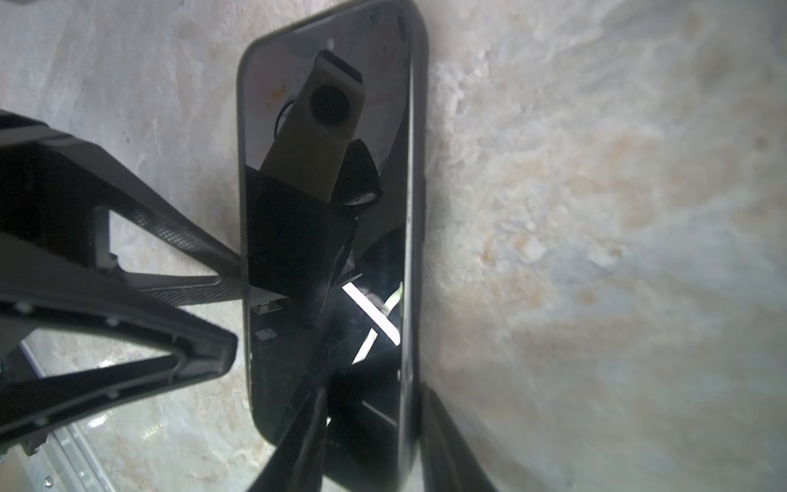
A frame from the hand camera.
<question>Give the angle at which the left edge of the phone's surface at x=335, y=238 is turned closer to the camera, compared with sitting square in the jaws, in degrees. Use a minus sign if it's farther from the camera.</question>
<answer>-25</answer>
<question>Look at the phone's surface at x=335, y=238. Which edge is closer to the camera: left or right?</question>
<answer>right</answer>
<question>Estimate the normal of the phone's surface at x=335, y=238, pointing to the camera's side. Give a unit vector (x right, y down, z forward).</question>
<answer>x=-0.35, y=0.10, z=-0.93</answer>
